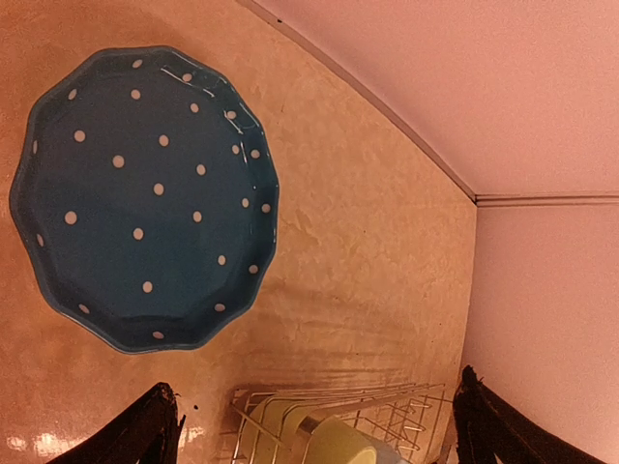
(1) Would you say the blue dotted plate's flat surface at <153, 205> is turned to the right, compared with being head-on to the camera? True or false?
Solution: true
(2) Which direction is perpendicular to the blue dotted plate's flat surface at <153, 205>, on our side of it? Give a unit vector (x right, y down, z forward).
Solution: x=0.80, y=-0.03, z=-0.60
